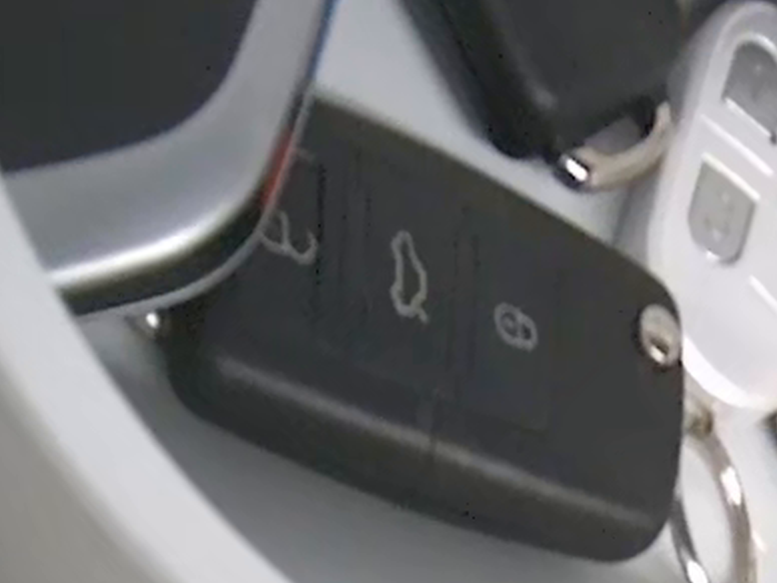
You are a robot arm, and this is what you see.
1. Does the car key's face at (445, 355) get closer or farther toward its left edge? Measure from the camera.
Closer.
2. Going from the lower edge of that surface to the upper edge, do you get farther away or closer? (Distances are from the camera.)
Farther away.
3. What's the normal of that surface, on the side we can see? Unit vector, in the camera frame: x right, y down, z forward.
x=0.46, y=-0.40, z=-0.80
